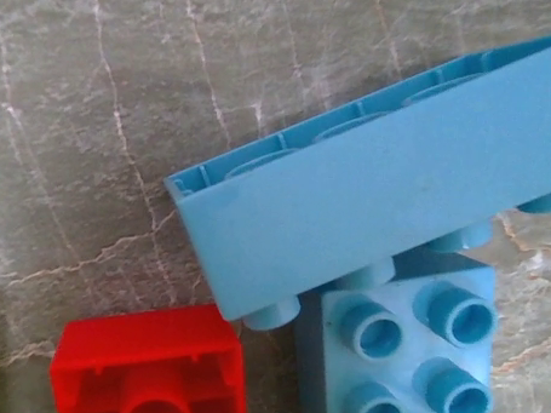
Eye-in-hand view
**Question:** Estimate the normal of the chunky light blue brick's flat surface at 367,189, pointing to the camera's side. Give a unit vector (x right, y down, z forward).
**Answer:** (0.28, 0.17, -0.94)

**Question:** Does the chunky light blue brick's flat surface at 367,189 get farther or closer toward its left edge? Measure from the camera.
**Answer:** Closer

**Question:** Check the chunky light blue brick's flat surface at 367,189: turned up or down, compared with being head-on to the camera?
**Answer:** Down

